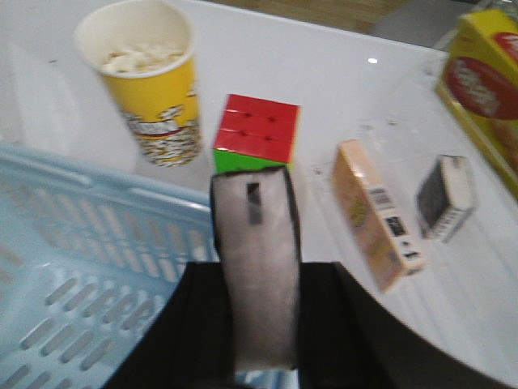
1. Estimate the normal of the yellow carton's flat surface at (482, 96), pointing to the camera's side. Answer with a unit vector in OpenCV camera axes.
(-0.95, 0.26, -0.16)
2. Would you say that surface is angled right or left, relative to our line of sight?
left
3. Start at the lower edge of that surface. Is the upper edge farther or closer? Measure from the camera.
closer
